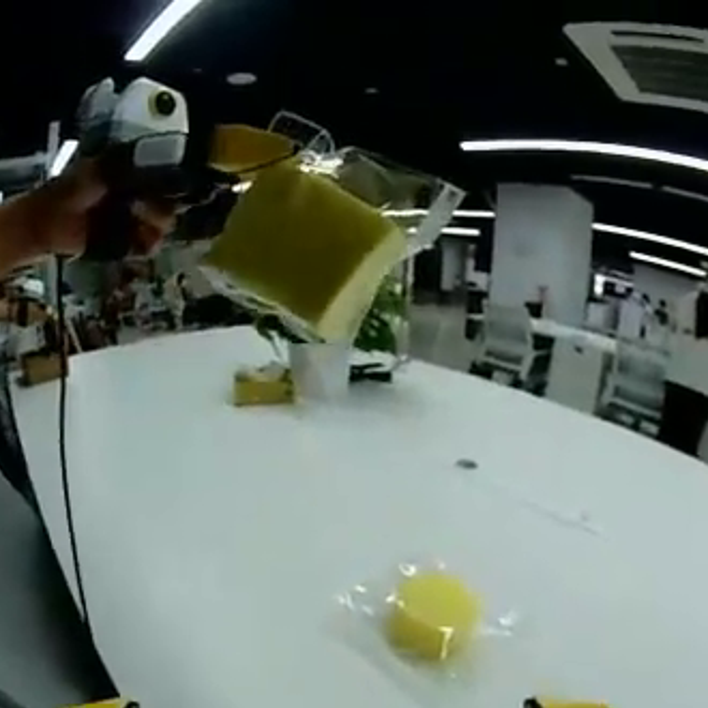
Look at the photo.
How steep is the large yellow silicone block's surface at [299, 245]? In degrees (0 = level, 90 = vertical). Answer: 75°
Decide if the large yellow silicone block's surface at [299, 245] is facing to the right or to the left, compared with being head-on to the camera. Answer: left
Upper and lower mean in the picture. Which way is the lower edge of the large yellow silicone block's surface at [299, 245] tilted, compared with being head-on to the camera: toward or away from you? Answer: toward
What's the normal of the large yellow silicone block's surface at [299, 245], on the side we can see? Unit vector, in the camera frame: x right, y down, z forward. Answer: (-0.25, -0.08, -0.97)
